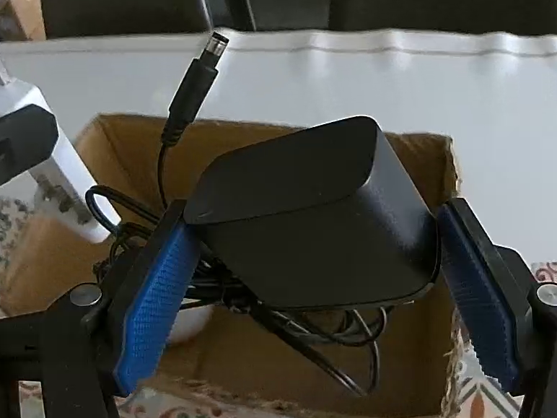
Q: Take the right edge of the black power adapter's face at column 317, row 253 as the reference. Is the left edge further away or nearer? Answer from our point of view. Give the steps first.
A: Normal (right, down, forward): x=-0.19, y=0.71, z=-0.67
Result: Further away.
